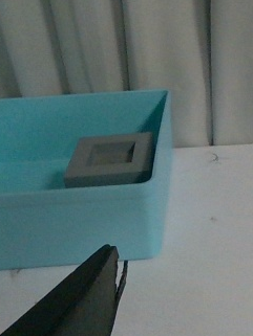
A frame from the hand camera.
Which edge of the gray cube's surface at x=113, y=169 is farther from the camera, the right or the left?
The left edge.
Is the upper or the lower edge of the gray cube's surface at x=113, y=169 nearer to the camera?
The lower edge.
